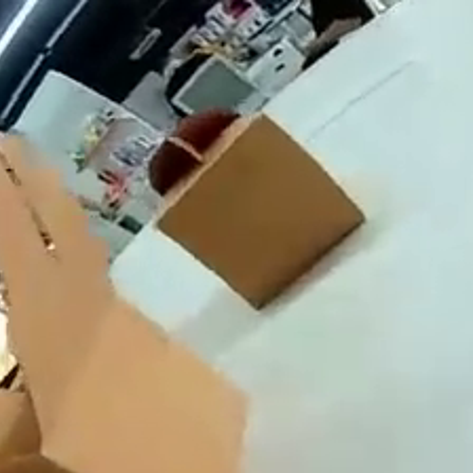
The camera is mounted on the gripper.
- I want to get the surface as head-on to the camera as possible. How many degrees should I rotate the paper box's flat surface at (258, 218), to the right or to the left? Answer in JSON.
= {"turn": "left", "degrees": 9}
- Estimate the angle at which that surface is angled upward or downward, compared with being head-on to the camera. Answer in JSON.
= {"direction": "down", "degrees": 13}
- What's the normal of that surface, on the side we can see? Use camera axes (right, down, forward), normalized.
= (0.10, 0.27, -0.96)
